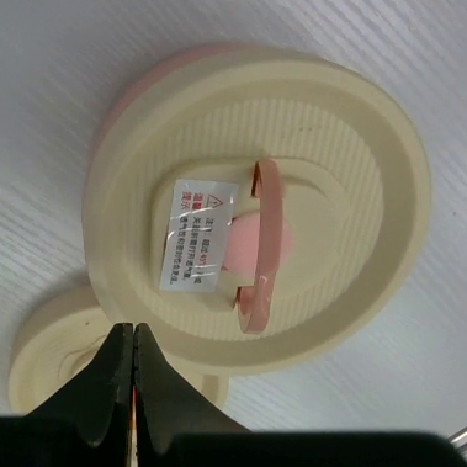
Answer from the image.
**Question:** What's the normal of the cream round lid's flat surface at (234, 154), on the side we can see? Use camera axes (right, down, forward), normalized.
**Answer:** [0.26, 0.42, -0.87]

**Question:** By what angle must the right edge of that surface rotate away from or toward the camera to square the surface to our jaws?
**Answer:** Turn it 5° toward the camera.

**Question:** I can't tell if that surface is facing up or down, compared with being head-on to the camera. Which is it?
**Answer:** Down.

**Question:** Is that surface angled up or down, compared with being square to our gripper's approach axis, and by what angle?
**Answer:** 20° up.

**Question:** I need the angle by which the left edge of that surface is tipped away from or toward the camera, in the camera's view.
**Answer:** 16° toward the camera.

